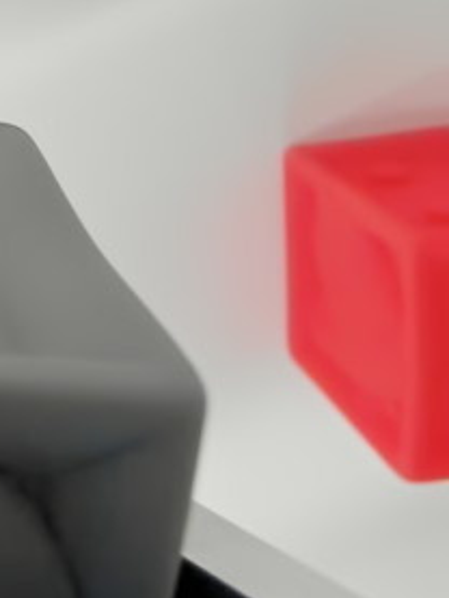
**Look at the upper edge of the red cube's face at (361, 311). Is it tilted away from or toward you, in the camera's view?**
Toward me.

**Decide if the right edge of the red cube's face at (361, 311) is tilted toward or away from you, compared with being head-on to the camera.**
Toward me.

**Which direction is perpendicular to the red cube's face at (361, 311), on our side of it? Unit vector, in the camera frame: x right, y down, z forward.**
x=-0.92, y=0.23, z=-0.31

